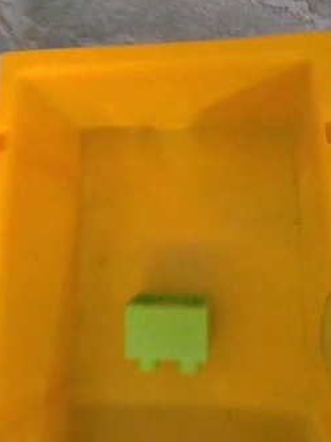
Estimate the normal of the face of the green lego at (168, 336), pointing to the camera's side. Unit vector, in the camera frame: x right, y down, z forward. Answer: (-0.11, -0.04, -0.99)
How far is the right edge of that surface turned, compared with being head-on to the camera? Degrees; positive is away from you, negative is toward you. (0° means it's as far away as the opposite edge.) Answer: -6
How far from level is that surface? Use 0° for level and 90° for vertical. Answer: 5 deg
